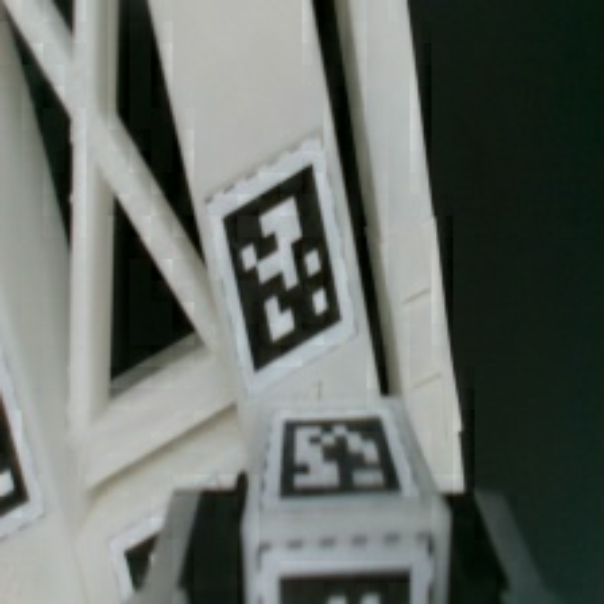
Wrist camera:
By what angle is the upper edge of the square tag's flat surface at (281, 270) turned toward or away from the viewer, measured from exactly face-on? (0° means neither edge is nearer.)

7° toward the viewer

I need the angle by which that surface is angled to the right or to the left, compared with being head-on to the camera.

0°

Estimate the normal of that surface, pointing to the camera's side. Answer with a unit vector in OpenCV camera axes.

x=0.05, y=0.16, z=-0.99

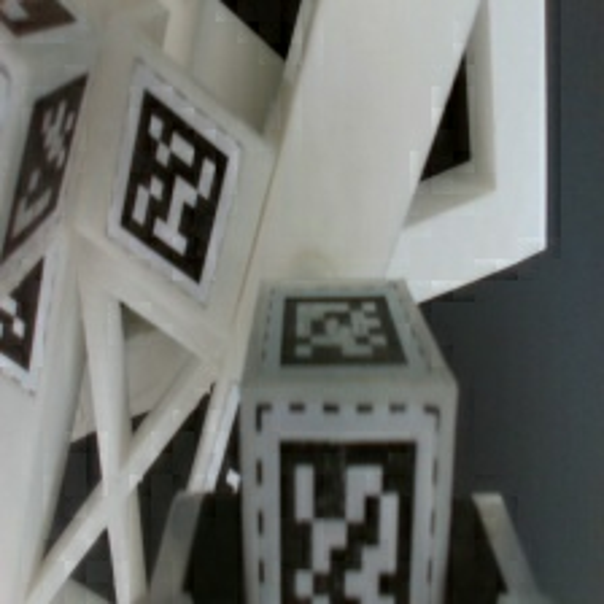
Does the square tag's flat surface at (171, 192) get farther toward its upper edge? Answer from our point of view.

nope

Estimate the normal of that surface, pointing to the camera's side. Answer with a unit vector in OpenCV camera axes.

x=0.00, y=0.39, z=-0.92

